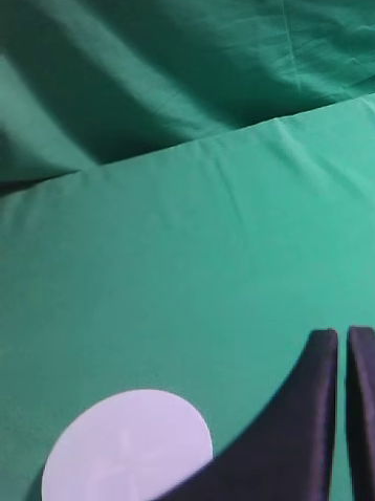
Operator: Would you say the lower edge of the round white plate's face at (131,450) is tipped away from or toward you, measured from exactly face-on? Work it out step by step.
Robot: Normal (right, down, forward): [-0.15, -0.67, -0.73]
Result: toward me
